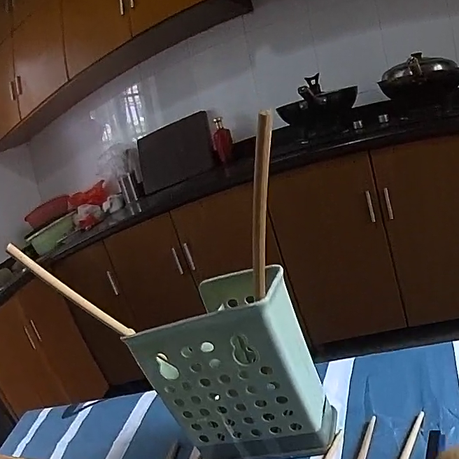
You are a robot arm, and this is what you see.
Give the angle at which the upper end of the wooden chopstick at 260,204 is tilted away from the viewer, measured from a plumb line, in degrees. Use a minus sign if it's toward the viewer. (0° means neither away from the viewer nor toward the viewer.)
-26

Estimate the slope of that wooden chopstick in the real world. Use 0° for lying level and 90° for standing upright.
60°

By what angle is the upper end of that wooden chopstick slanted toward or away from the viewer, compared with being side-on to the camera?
35° toward

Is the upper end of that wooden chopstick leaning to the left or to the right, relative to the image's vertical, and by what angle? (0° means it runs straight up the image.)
2° right

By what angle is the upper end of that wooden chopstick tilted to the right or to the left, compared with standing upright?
16° right

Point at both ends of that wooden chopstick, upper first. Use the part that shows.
267,109 and 259,301

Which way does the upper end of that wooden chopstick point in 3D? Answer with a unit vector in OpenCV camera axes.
(-0.05, -0.81, -0.58)

